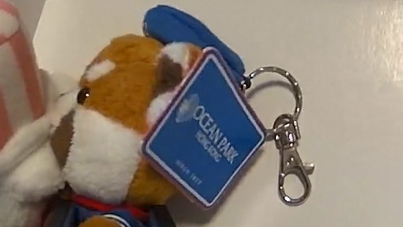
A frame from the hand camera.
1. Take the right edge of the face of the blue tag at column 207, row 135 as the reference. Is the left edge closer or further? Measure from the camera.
closer
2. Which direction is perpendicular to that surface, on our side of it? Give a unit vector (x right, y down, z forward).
(0.76, 0.29, -0.59)
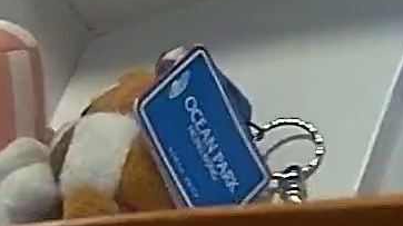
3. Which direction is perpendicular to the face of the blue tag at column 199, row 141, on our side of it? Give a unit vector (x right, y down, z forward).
(0.69, -0.02, -0.72)
